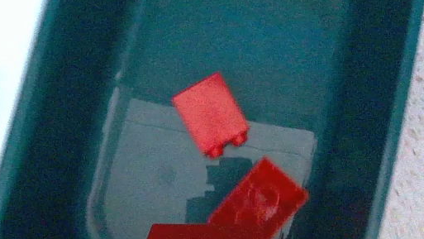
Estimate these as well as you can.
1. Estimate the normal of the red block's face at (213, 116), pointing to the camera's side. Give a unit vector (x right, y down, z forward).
[-0.06, -0.16, -0.99]
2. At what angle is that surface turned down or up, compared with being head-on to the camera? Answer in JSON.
{"direction": "up", "degrees": 10}
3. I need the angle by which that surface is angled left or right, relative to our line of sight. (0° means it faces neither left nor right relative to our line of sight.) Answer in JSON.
{"direction": "left", "degrees": 3}
